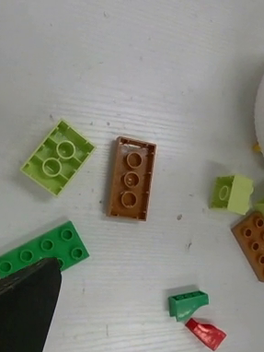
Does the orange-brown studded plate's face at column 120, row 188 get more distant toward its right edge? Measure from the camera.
Yes

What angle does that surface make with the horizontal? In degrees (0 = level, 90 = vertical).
1 degree

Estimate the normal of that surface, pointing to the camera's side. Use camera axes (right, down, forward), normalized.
x=0.31, y=-0.08, z=-0.95

